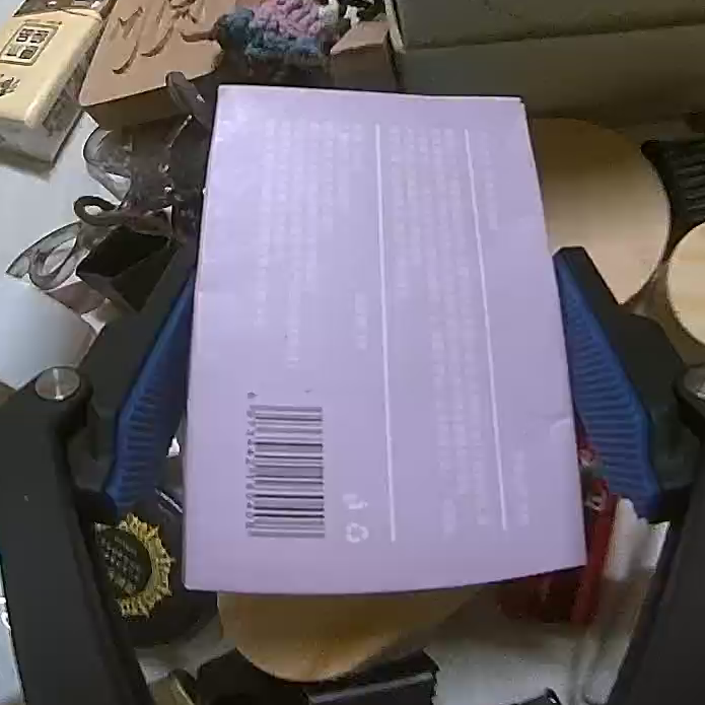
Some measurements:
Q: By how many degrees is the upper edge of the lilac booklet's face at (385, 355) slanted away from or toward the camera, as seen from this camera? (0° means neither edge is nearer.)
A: 15° away from the camera
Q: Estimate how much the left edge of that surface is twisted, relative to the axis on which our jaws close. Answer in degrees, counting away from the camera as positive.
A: -5
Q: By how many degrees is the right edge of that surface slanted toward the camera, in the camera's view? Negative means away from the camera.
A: -8
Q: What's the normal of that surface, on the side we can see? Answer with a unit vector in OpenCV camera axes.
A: (0.08, -0.27, -0.96)
